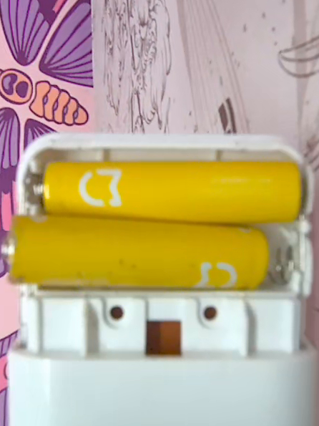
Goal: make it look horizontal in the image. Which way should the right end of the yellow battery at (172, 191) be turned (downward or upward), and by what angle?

Turn it upward by 3 deg.

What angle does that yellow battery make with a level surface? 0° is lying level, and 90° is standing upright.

75 deg.

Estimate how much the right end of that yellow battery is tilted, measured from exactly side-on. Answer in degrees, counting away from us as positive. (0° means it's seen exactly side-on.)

3

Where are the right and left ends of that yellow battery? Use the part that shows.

(303, 198) and (41, 185)

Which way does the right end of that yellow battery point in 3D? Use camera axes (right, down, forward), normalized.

(1.00, 0.05, 0.02)

